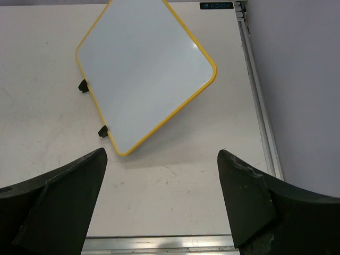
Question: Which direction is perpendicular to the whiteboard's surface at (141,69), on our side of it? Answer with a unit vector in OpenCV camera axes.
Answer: x=-0.54, y=-0.07, z=-0.84

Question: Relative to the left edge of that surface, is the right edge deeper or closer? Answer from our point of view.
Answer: Closer.

